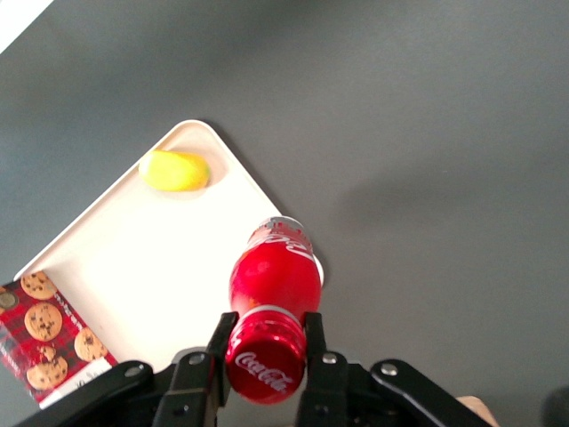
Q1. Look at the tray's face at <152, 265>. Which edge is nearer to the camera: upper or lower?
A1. upper

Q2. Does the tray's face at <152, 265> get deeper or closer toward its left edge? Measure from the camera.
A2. deeper

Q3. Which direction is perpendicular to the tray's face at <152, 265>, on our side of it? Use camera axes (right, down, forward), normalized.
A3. x=-0.12, y=0.14, z=-0.98

